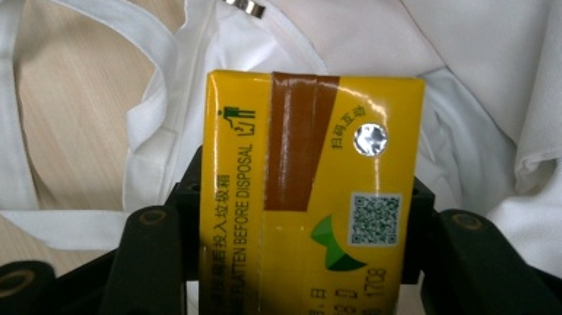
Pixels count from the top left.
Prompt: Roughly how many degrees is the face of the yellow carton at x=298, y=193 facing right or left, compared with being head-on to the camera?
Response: 6° right

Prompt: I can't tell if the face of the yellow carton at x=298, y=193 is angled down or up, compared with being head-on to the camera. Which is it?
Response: down

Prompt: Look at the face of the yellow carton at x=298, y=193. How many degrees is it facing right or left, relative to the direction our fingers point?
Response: 1° left

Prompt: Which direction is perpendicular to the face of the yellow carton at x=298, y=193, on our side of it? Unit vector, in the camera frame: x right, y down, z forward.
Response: (0.06, 0.16, -0.98)

